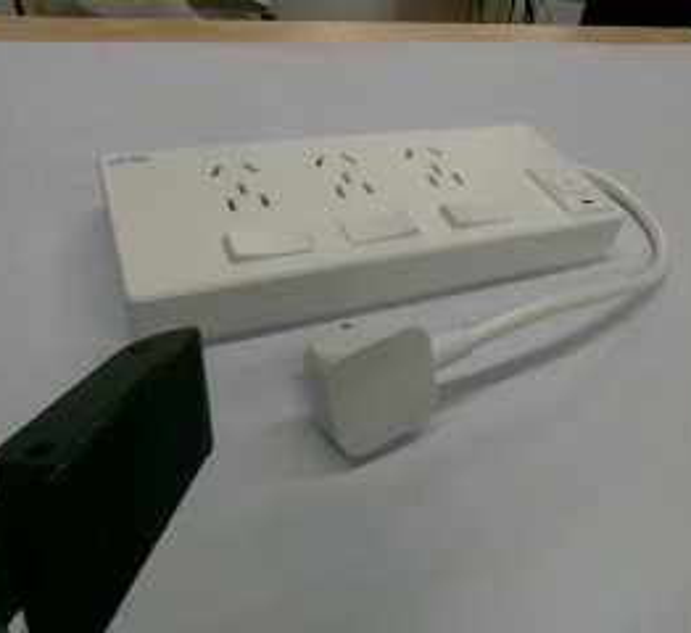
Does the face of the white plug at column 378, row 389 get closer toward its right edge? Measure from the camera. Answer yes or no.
No
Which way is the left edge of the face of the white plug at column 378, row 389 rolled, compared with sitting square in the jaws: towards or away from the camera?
Towards
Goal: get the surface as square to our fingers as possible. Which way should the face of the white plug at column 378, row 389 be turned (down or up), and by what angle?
Turn it 2 degrees up
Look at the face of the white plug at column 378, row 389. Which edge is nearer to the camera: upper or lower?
Upper
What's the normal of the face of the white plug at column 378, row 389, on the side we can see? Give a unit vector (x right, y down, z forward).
(0.45, 0.29, -0.85)
